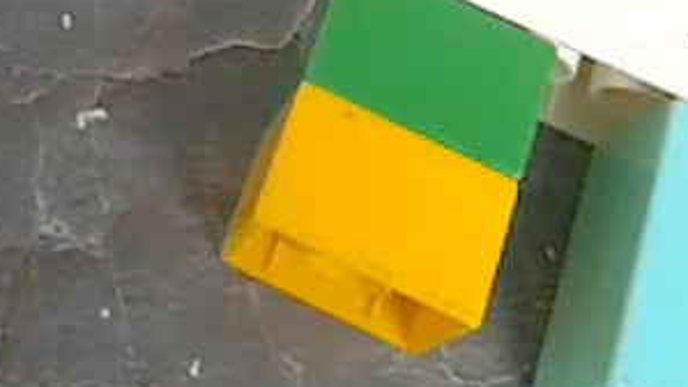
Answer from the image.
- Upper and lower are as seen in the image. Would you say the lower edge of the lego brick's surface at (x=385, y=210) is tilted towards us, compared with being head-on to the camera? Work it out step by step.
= Normal (right, down, forward): [0.21, -0.18, -0.96]
Result: yes
